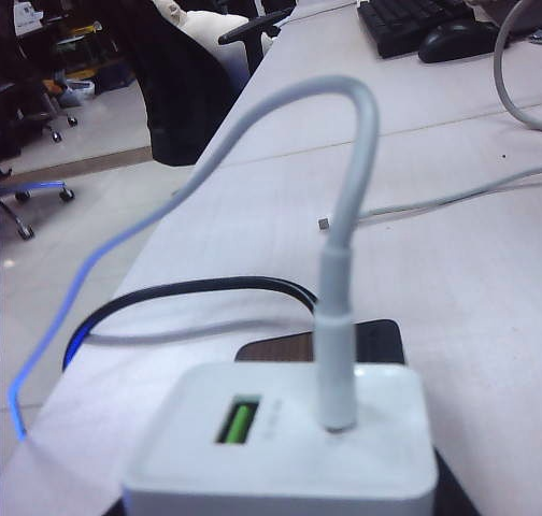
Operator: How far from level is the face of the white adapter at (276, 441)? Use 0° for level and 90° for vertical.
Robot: 14 deg
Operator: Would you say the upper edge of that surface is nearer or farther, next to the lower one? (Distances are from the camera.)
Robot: farther
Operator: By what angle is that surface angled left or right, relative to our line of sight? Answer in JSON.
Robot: {"direction": "left", "degrees": 7}
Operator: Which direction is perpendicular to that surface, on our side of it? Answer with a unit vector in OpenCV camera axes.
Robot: x=-0.08, y=-0.88, z=-0.47
